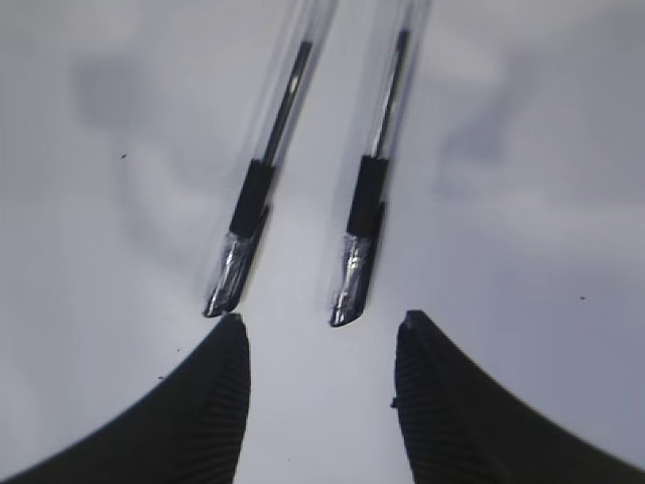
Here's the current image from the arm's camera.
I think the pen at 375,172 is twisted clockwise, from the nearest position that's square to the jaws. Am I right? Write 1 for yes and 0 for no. 1
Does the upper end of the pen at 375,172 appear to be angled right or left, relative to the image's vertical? right
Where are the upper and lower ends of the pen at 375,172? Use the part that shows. 411,1 and 342,328
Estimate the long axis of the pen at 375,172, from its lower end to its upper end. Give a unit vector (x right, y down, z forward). [0.18, -0.95, -0.26]
